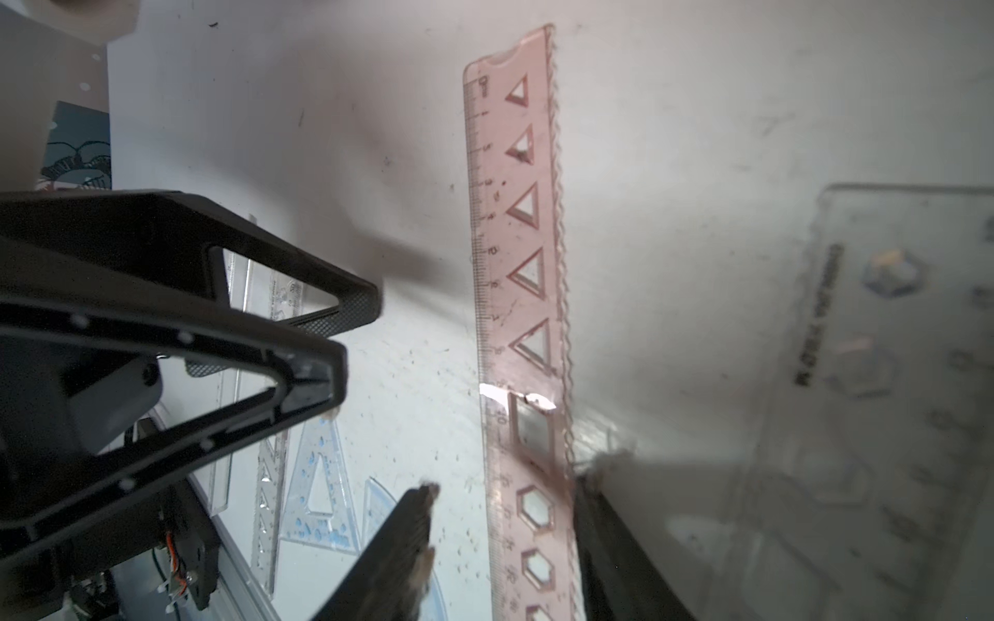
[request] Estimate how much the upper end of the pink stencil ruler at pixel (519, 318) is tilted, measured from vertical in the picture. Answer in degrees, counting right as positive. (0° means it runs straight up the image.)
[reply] -4
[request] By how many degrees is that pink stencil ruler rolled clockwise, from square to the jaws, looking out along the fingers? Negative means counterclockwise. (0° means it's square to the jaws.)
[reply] -5
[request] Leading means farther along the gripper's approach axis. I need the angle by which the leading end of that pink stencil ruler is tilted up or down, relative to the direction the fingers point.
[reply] up by 67°
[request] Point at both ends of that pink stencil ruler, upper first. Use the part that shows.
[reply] (500, 31) and (539, 620)
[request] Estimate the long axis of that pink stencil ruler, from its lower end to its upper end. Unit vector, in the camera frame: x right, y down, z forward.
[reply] x=-0.07, y=-1.00, z=-0.06
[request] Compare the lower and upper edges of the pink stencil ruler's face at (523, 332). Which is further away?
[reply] lower
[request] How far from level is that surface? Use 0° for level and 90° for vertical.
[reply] 0°
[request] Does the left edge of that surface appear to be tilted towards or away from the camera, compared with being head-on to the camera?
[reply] away
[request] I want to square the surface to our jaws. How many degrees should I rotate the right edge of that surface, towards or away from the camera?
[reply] turn it away from the camera by 32°
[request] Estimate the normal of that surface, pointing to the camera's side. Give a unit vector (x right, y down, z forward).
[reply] x=-0.54, y=0.09, z=-0.84
